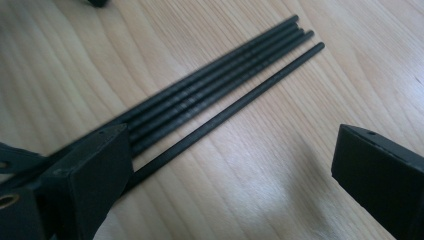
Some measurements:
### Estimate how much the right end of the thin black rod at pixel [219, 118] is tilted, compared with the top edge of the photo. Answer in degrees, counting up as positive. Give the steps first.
Ends: right [324, 44]; left [119, 190]
Result: 35

